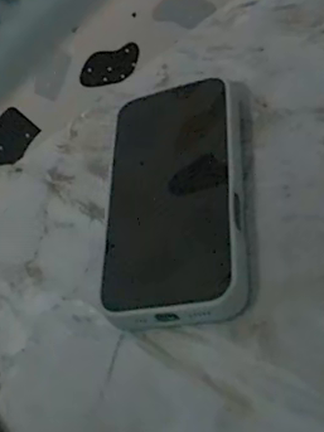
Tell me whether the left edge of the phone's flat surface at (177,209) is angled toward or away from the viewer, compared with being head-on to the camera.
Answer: away from the viewer
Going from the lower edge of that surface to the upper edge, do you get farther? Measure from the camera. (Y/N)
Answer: Y
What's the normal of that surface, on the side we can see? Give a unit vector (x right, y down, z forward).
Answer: x=-0.46, y=-0.63, z=-0.62
